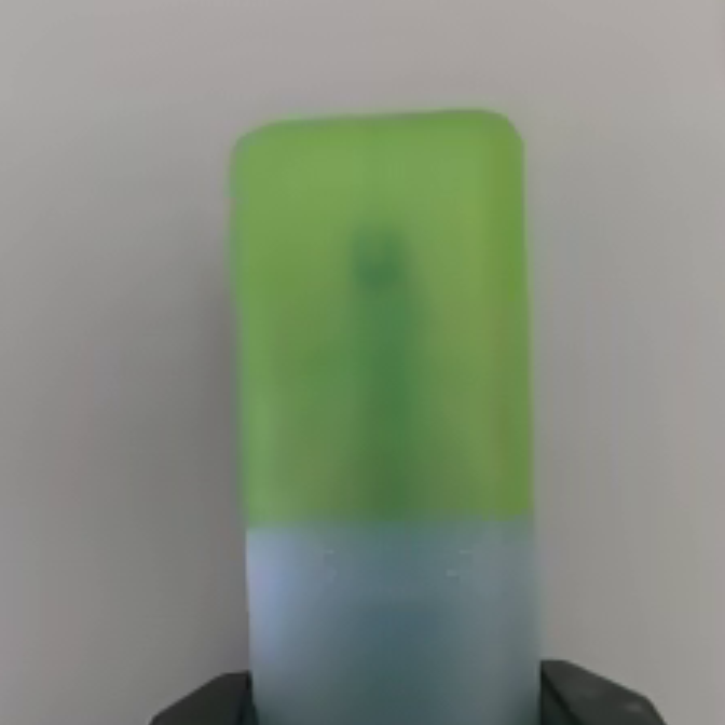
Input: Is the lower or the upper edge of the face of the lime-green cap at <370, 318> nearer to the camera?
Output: Lower
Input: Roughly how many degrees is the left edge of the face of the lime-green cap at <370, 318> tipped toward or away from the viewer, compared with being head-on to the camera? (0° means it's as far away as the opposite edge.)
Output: Away by 3°
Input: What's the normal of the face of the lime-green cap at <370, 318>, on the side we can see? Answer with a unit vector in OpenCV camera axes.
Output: [-0.05, -0.18, -0.98]
